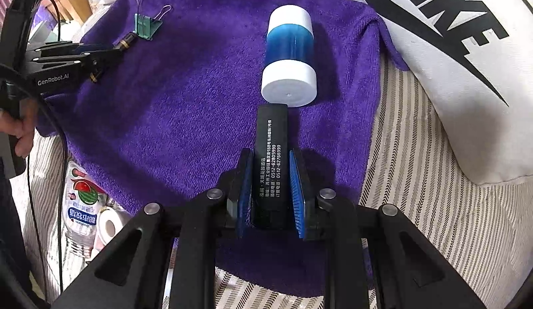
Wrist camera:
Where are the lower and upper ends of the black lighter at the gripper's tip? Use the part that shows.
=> [270, 229] and [271, 103]
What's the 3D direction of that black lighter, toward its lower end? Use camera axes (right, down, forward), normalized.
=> (-0.02, 0.97, -0.23)
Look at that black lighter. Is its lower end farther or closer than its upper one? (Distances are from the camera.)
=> Closer
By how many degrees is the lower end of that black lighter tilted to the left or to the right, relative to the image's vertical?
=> 1 deg left
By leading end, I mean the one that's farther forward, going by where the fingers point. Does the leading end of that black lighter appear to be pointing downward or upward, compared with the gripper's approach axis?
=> Up
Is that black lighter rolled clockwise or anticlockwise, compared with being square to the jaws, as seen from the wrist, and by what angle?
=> 1 deg clockwise
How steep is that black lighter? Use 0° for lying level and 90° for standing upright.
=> 1 deg
